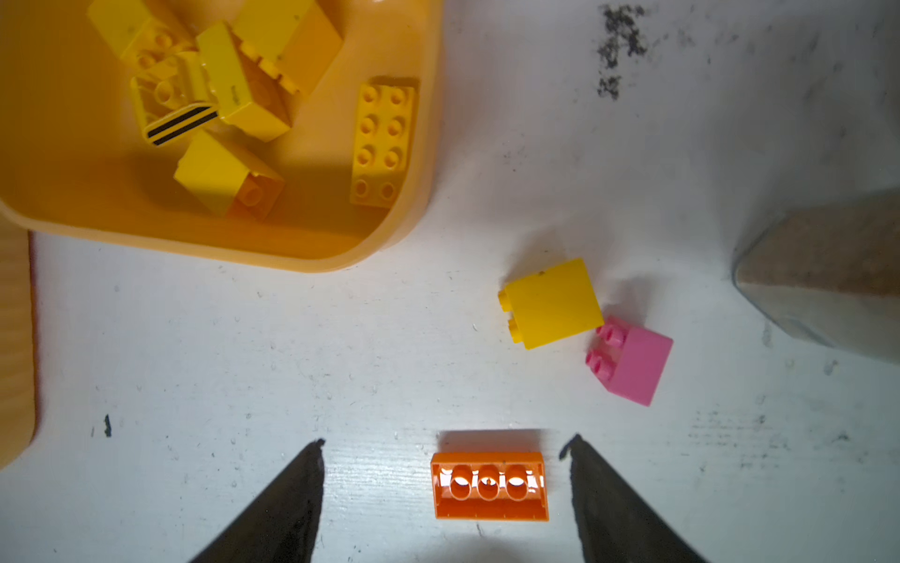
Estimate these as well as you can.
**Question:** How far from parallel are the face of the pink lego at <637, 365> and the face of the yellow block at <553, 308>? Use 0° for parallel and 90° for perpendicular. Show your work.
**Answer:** Normal (right, down, forward): x=-0.19, y=0.04, z=-0.98
Other normal: x=-0.17, y=0.04, z=-0.98
Result: 1 deg.

